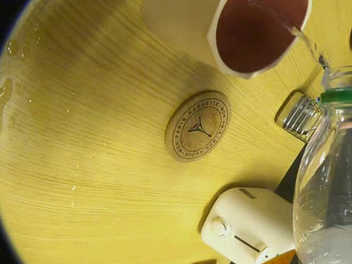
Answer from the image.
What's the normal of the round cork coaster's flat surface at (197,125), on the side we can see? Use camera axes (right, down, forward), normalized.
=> [0.56, 0.33, -0.76]
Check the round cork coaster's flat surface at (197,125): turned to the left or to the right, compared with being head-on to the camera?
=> right
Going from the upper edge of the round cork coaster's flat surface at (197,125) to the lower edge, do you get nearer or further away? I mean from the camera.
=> further away
